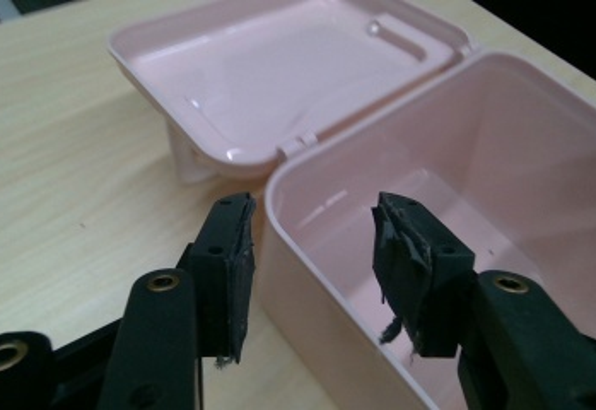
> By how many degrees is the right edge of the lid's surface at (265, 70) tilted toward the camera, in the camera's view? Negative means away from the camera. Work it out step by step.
Normal (right, down, forward): [0.13, -0.56, -0.82]
Result: -6
